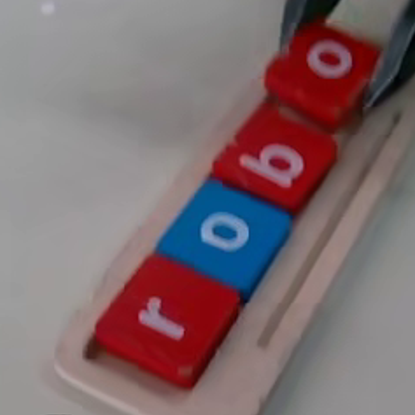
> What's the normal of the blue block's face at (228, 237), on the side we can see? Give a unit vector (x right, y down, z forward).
x=-0.04, y=-0.63, z=-0.78
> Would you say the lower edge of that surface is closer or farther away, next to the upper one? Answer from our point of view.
Closer
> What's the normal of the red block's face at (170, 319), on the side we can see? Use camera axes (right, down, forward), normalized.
x=-0.06, y=-0.64, z=-0.76
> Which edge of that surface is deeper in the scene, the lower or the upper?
Upper
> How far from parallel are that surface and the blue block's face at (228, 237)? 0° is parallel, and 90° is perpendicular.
2°
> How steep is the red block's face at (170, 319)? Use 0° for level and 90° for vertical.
0°
